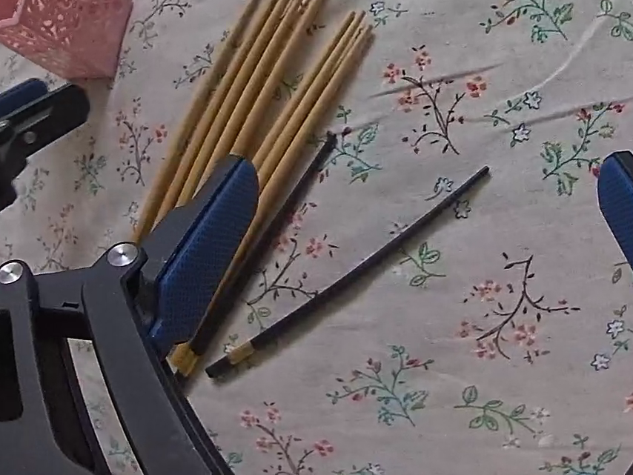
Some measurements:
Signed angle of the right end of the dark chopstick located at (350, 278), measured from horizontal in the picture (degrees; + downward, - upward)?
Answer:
-37
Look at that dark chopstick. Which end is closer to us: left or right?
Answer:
The right end
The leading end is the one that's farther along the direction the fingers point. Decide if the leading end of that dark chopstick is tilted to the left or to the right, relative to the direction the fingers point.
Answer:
To the right
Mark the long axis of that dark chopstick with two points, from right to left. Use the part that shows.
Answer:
(487, 166) and (207, 374)
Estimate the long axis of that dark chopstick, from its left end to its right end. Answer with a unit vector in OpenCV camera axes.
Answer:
[0.74, -0.60, -0.30]
